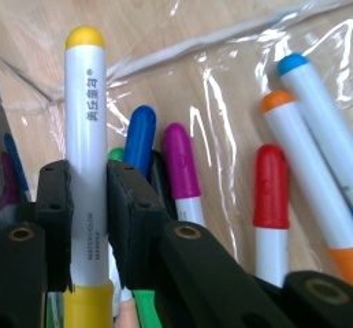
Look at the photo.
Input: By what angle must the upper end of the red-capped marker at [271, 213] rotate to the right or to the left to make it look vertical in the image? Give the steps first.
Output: Ends: upper [271, 145]; lower [272, 284]
Result: 0°.
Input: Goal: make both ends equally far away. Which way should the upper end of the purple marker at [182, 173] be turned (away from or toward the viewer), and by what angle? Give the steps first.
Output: Ends: upper [172, 123]; lower [193, 226]
Axis, lower to upper (right, down, forward): (-0.18, -0.97, 0.15)
Result: Turn it toward the viewer by 7°.
